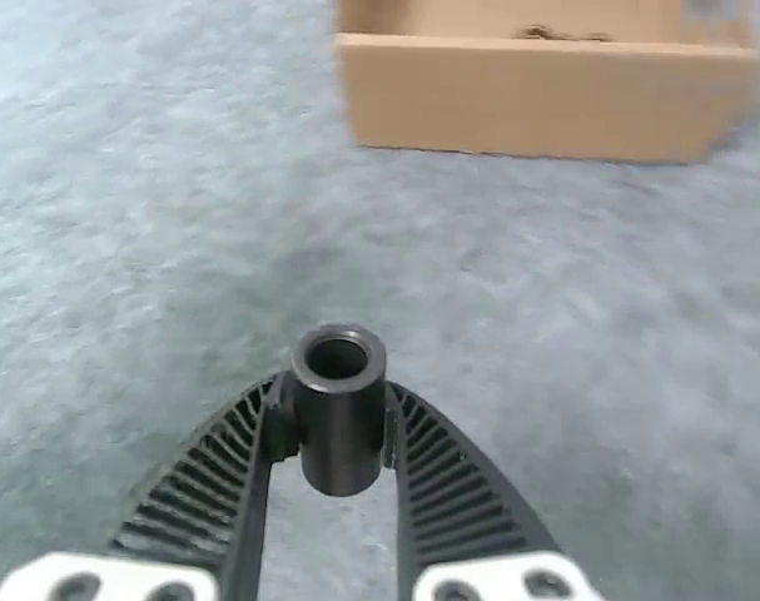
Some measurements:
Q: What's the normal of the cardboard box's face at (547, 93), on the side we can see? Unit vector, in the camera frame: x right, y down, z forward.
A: [-0.15, 0.87, -0.48]
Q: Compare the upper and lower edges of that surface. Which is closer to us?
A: upper
